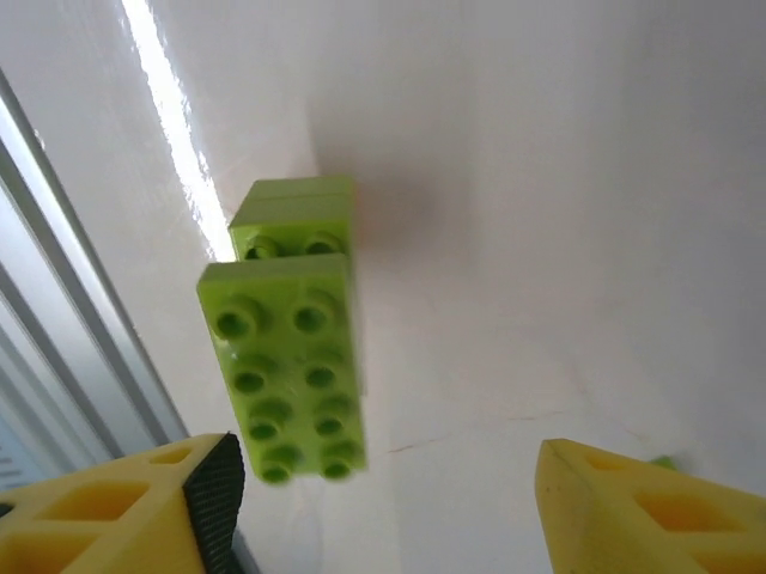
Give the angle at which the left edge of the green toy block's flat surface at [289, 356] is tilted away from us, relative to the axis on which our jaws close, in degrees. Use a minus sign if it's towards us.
-5
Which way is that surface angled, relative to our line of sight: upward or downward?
Downward
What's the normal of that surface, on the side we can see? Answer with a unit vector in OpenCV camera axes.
x=0.08, y=0.43, z=-0.90
